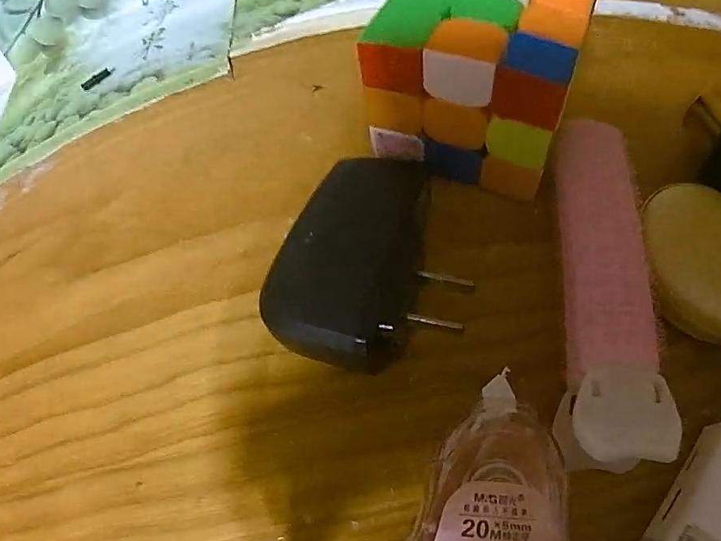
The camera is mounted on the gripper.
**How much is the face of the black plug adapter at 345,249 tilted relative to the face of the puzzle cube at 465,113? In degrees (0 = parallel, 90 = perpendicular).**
89 deg

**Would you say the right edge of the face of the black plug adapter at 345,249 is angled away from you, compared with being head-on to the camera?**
nope

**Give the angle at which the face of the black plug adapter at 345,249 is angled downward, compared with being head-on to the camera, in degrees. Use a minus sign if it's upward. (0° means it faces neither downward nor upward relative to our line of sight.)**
-31

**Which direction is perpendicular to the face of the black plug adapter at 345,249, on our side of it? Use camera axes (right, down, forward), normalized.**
[-0.14, -0.47, -0.87]

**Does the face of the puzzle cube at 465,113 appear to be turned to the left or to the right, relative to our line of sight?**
to the left

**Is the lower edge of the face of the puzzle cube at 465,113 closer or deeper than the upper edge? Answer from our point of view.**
deeper

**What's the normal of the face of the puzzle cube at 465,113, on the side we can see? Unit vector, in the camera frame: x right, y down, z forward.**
[-0.36, 0.85, -0.37]

